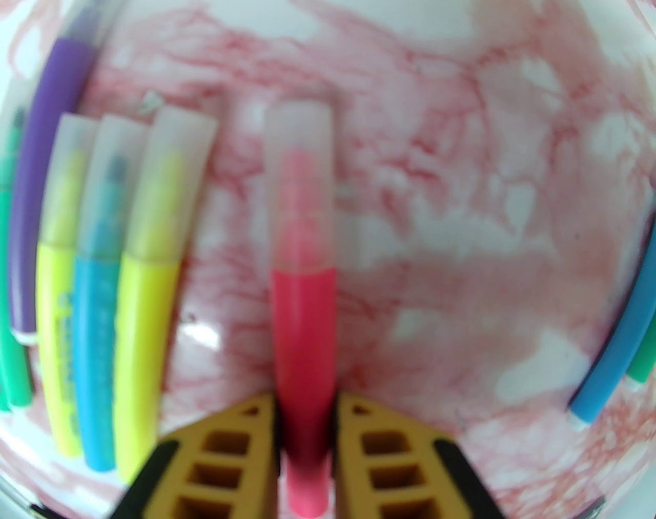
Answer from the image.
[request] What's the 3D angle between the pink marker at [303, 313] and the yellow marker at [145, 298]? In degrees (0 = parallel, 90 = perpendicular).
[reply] 17°
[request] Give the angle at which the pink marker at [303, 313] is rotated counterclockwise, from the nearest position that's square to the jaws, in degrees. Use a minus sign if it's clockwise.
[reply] 0
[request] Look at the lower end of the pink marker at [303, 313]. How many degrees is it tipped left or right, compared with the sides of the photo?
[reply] 1° right
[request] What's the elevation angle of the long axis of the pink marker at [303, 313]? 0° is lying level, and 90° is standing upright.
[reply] 1°
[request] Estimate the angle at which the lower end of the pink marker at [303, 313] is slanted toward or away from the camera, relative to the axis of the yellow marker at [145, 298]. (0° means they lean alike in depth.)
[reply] 4° away
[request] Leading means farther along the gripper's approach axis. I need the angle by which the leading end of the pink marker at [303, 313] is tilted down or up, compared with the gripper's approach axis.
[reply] 73° up
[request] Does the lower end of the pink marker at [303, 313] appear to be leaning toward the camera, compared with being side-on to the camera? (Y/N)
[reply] N
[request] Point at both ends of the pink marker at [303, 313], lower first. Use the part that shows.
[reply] [307, 517] and [300, 100]
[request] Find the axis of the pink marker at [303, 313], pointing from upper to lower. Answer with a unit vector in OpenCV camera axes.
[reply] [0.00, 0.98, 0.22]
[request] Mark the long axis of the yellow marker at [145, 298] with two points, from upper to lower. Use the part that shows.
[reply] [190, 111] and [137, 483]
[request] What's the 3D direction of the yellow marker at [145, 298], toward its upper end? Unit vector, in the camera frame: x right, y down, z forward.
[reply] [0.29, -0.94, -0.15]
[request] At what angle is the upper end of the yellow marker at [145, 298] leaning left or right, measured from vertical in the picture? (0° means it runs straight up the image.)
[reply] 8° right
